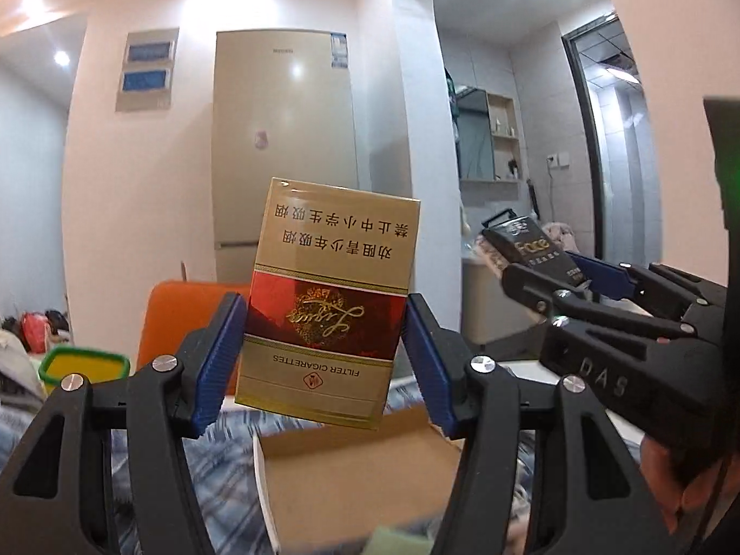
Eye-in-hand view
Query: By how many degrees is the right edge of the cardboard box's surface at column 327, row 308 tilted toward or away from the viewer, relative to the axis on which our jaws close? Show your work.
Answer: Normal (right, down, forward): x=0.07, y=0.04, z=-1.00
Line between the fingertips: x=0.99, y=-0.01, z=0.16
Result: 5° toward the viewer
